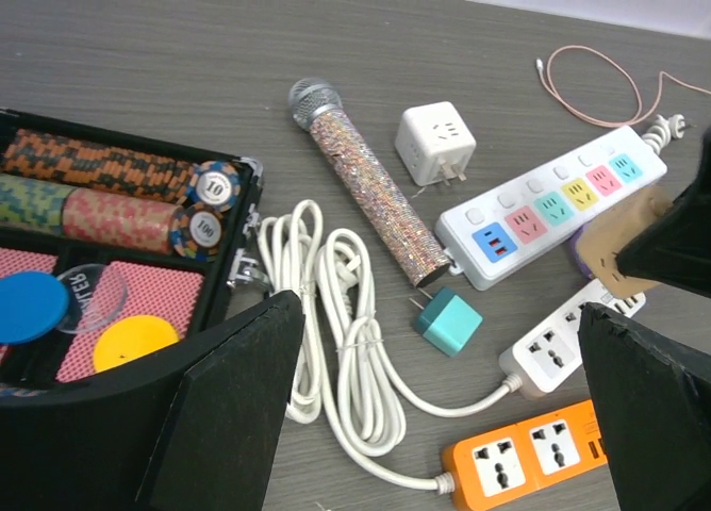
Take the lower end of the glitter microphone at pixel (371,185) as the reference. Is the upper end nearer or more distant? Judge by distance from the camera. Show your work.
Ends: upper (298,81); lower (436,278)
Axis, lower to upper (right, down, forward): (-0.52, -0.80, 0.32)
Result: more distant
